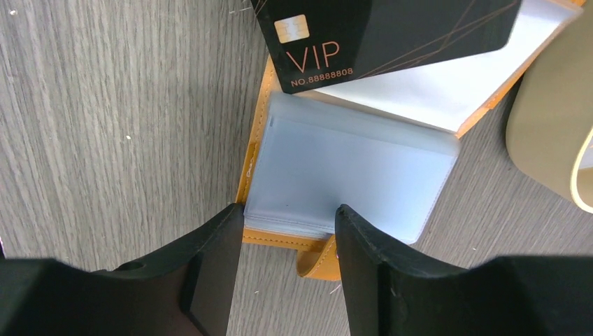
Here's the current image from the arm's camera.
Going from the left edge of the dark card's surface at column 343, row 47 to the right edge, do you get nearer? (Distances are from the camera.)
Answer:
no
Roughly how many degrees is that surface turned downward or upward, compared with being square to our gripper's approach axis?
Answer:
1 degree down
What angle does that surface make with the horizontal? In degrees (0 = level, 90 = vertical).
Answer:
23 degrees
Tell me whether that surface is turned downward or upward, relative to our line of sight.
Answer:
down
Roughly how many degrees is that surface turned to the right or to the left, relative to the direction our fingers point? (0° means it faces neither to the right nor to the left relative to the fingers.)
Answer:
6 degrees right
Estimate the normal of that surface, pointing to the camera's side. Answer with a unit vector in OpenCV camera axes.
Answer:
x=0.11, y=0.77, z=-0.63
